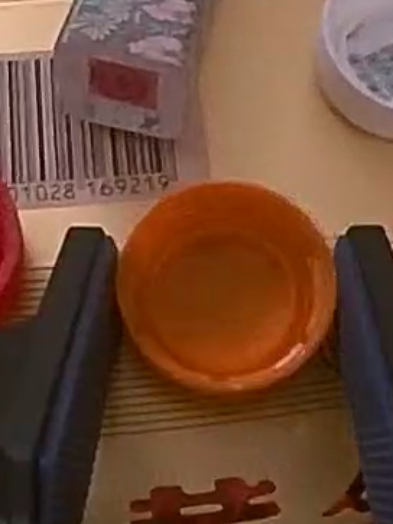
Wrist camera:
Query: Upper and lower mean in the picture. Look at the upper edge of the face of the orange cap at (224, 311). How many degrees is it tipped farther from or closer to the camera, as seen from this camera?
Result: 5° closer to the camera
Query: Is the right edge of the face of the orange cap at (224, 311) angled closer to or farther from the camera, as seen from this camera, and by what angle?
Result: 1° farther from the camera
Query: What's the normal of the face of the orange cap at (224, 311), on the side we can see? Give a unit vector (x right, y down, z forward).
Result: [-0.01, 0.04, -1.00]
